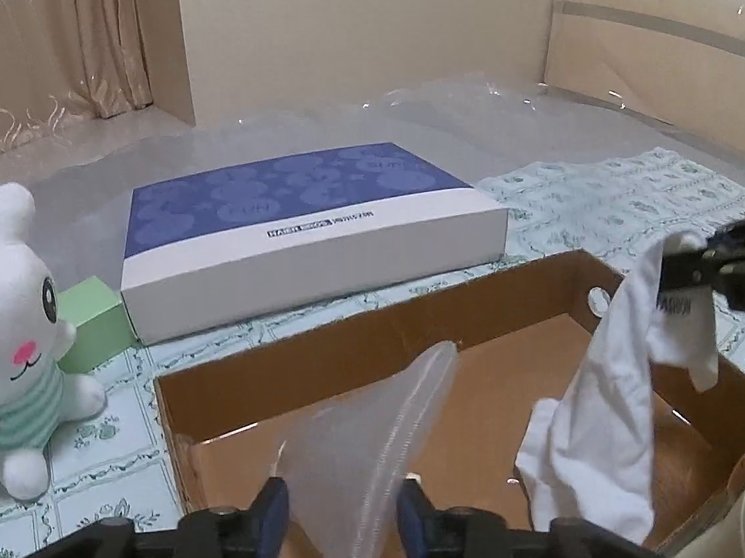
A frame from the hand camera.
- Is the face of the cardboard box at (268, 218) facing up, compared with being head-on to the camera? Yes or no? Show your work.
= Normal (right, down, forward): [-0.01, -0.86, -0.51]
Result: Yes
